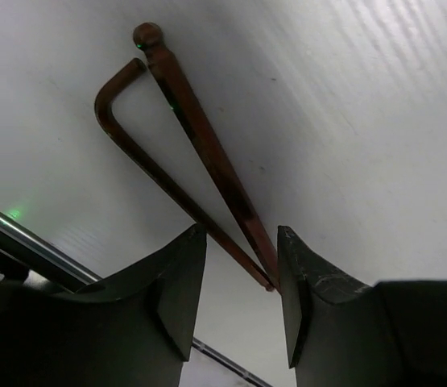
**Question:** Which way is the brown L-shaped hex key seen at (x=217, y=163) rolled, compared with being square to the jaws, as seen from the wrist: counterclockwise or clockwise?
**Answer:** CCW

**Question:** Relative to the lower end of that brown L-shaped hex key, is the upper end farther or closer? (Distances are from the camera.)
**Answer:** closer

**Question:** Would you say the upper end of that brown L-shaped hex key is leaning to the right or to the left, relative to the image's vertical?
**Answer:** left

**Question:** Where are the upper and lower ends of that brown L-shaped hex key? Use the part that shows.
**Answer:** (x=141, y=24) and (x=284, y=285)

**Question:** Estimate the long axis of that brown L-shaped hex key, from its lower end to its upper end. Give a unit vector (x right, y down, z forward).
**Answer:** x=-0.44, y=-0.77, z=-0.47

